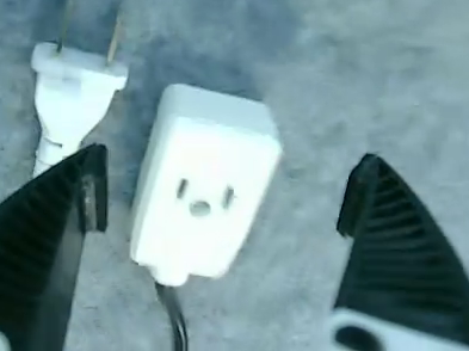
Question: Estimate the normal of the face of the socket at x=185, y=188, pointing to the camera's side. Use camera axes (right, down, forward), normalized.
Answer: x=0.09, y=0.59, z=-0.80

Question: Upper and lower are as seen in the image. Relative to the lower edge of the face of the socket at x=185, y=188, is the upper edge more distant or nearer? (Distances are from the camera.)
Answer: nearer

